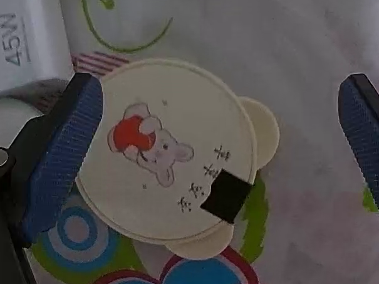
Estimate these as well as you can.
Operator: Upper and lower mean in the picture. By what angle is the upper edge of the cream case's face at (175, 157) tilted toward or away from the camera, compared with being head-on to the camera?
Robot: 6 deg toward
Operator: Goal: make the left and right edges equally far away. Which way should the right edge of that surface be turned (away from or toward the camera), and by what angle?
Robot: turn it 10 deg away from the camera
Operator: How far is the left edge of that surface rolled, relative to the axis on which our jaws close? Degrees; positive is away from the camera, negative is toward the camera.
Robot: 4
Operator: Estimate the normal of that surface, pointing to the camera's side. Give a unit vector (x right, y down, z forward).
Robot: [-0.14, 0.06, -0.99]
